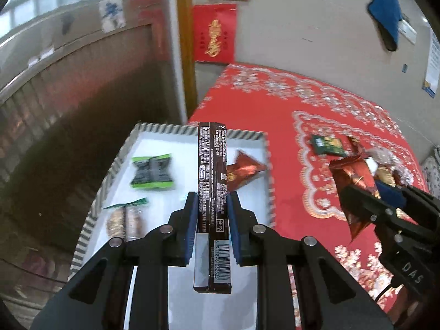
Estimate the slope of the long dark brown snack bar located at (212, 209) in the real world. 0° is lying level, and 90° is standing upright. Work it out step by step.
Ends: lower (212, 294); upper (213, 122)
Axis, upper to lower (right, down, forward): [0.02, 0.89, -0.46]
Up: [0.05, -0.61, -0.79]
Result: 11 deg.

